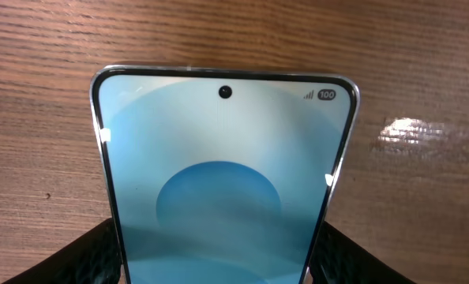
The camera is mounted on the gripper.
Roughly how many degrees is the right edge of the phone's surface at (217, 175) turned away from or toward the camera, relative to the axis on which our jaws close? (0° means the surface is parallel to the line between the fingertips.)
1 degree away
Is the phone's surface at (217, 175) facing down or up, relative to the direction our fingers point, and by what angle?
4 degrees up
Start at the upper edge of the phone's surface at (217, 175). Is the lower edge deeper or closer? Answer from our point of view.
Deeper
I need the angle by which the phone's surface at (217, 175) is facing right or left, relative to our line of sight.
1 degree right
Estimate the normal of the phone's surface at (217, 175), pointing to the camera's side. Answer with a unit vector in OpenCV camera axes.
(0.07, 0.37, -0.93)
